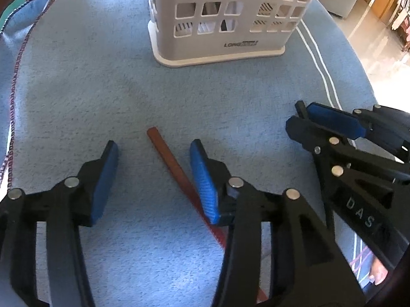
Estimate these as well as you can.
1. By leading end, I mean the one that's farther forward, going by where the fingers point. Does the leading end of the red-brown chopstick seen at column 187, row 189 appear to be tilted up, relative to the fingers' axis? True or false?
True.
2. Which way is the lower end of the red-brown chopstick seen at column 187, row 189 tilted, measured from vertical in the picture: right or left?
Right.
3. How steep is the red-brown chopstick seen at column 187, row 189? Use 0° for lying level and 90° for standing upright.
1 degree.
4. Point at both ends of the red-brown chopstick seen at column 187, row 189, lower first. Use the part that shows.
column 225, row 247 and column 150, row 127
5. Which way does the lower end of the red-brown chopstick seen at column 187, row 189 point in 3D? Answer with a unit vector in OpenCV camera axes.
x=0.55, y=0.83, z=-0.06
